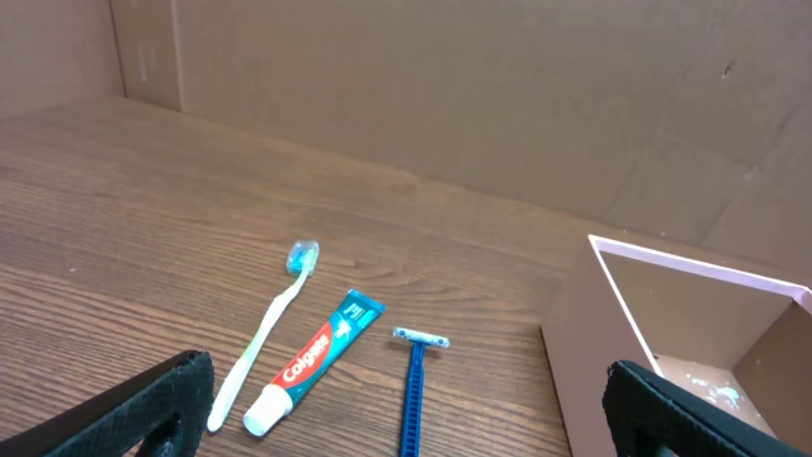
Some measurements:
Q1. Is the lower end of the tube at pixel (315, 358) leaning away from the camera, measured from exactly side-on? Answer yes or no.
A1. No.

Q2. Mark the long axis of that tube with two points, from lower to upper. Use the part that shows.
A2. (249, 430) and (372, 296)

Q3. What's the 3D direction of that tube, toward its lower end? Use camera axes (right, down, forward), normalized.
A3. (-0.37, 0.34, -0.86)

